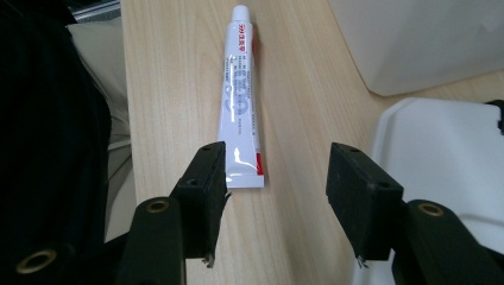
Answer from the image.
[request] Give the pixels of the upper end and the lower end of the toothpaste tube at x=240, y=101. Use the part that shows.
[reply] x=237, y=5 and x=242, y=187
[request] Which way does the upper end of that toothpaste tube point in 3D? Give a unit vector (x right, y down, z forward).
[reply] x=-0.04, y=-0.98, z=0.21
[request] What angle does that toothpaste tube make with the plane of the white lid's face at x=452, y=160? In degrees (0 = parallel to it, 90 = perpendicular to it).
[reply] 4 degrees
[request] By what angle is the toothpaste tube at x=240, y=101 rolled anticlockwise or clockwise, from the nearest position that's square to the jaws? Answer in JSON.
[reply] {"direction": "anticlockwise", "degrees": 3}
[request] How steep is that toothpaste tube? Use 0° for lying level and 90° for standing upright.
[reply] 6 degrees
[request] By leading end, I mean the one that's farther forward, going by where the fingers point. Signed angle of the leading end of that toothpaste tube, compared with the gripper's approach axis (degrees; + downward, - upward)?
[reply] -60
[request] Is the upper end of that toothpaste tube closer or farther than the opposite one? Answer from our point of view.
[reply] farther
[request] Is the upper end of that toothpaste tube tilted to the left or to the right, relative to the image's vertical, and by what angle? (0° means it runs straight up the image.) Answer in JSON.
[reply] {"direction": "left", "degrees": 2}
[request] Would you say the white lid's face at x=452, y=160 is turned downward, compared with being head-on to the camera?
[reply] no
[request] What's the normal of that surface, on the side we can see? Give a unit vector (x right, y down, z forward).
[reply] x=-0.17, y=-0.26, z=-0.95
